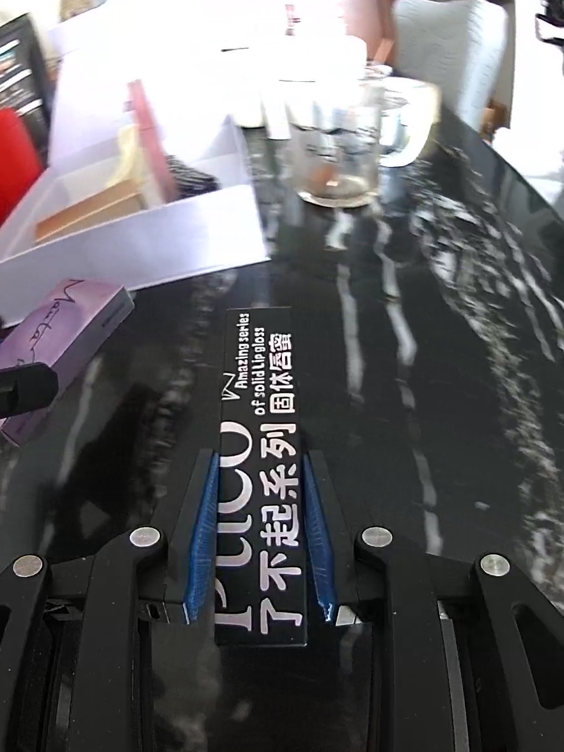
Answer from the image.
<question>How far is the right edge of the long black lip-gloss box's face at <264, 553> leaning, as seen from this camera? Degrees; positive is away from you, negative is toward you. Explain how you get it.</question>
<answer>Normal (right, down, forward): (-0.02, -0.59, -0.81)
Result: -3</answer>
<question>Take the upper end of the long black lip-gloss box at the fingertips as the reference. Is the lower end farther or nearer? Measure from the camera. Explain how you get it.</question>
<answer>Ends: lower <261, 648>; upper <258, 307>
Axis, upper to lower (right, down, forward): (0.04, 0.82, -0.57)
Result: Nearer.</answer>
